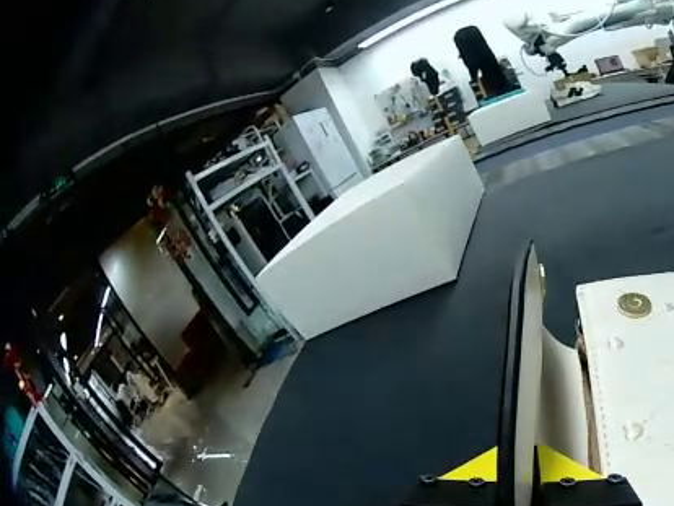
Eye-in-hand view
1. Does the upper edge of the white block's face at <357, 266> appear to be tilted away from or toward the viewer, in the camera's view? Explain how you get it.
Normal (right, down, forward): [-0.43, 0.45, -0.78]
Result: toward
